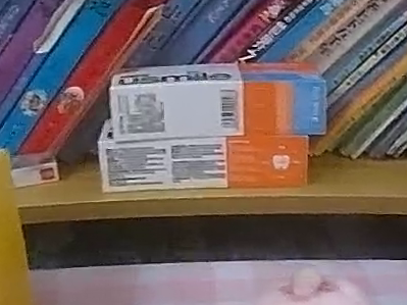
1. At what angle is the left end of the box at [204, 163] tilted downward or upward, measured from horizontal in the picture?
2 degrees down
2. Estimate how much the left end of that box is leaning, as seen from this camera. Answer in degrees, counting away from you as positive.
0
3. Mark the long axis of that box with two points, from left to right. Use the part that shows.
[99, 168] and [309, 162]
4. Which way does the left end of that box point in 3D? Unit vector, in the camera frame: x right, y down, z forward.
(-1.00, 0.03, 0.00)
